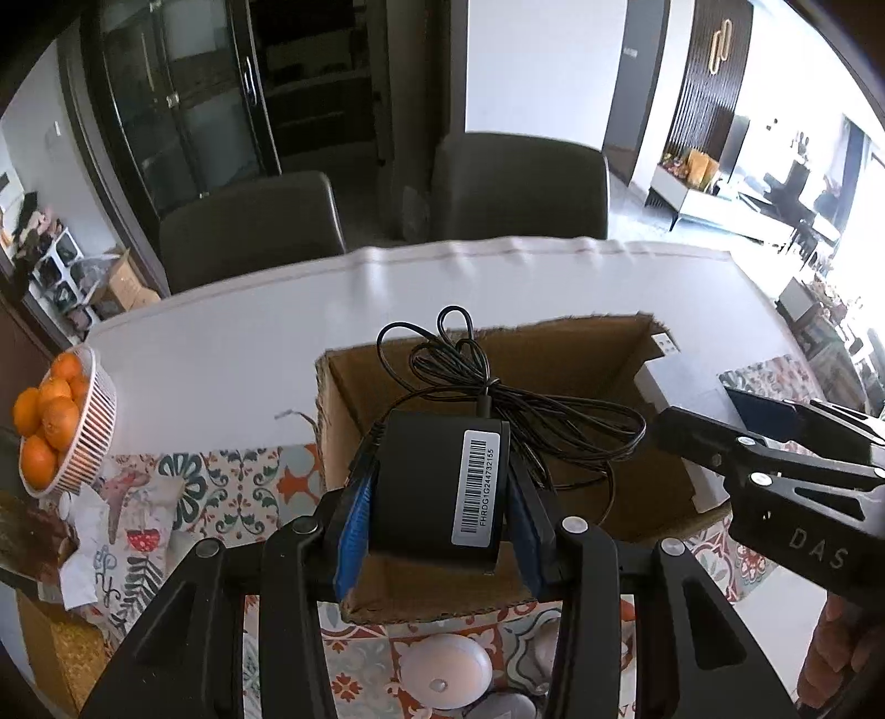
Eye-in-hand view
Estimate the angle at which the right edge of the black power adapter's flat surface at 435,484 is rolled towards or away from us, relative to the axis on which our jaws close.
3 degrees towards us
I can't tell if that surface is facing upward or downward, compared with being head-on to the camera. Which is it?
upward
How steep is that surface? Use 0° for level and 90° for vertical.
6 degrees
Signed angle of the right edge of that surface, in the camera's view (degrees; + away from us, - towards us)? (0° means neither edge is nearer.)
-2
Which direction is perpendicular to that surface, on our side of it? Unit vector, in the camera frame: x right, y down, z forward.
[-0.02, -0.50, -0.86]
